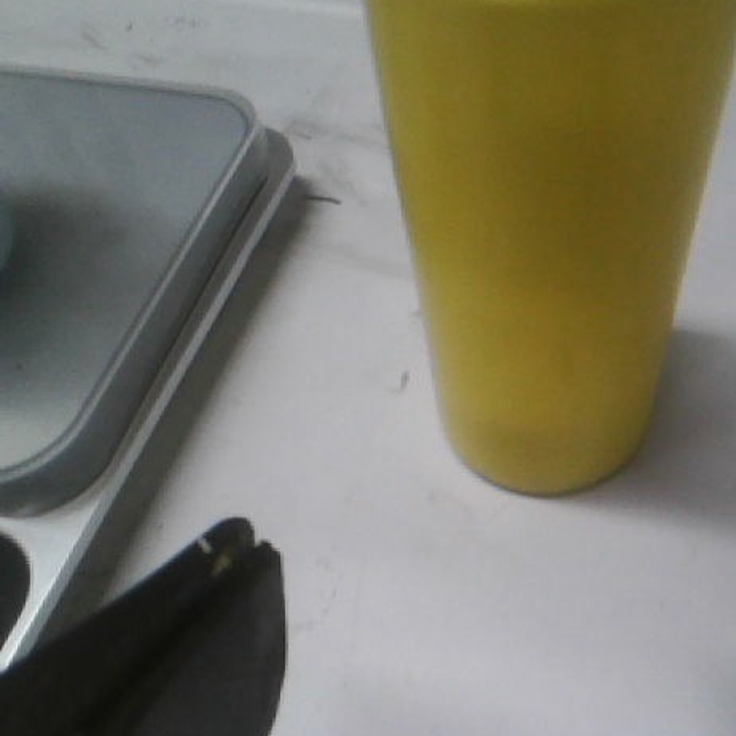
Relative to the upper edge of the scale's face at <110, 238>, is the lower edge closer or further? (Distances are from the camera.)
Closer
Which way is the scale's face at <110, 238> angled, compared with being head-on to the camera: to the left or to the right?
Left
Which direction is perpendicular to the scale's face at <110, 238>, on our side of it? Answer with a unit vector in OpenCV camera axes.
(-0.16, -0.57, -0.81)
